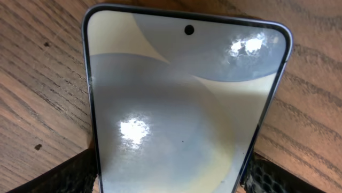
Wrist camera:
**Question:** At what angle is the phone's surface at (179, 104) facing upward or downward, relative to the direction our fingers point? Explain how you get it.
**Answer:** Normal (right, down, forward): [-0.01, 0.42, -0.91]
Fingers: [0.01, -0.44, 0.90]
Result: upward by 1°

